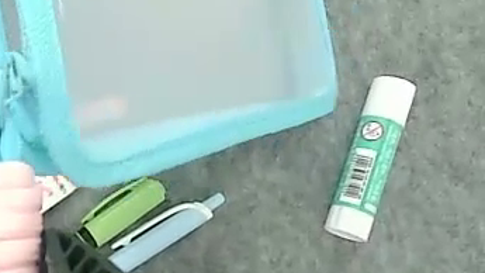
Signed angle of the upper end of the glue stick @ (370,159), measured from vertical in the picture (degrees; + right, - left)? 17
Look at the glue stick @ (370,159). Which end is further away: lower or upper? The upper end.
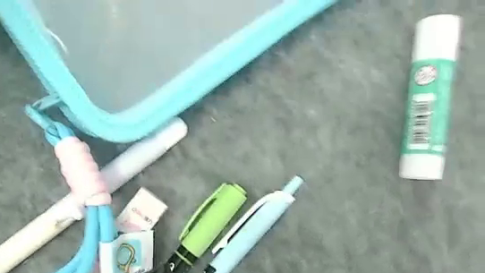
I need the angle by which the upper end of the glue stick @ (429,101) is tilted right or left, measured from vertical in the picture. Right by 7 deg.
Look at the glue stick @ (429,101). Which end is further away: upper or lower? The upper end.
